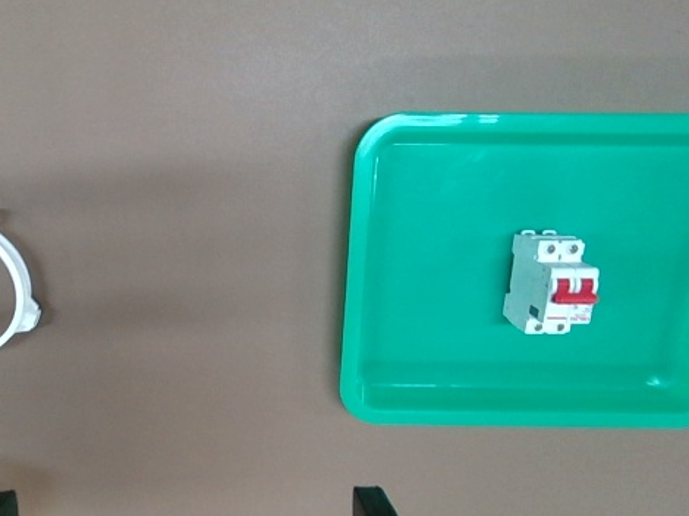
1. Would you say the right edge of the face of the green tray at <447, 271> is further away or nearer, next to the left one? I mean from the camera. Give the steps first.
Normal (right, down, forward): x=0.18, y=0.22, z=-0.96
Result: further away
